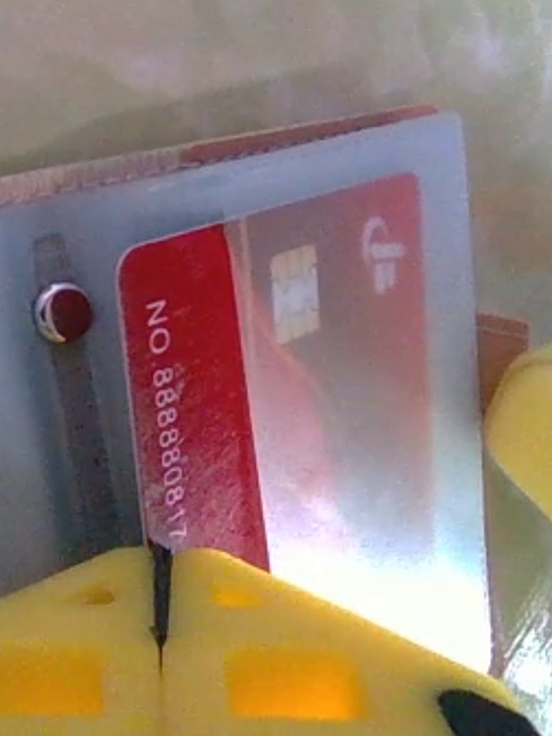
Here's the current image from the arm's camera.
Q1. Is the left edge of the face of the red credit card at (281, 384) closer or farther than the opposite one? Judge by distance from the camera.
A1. Closer.

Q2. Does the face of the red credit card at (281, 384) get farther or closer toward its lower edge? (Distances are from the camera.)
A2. Farther.

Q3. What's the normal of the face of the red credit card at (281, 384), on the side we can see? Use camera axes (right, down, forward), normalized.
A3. [0.74, 0.11, -0.66]

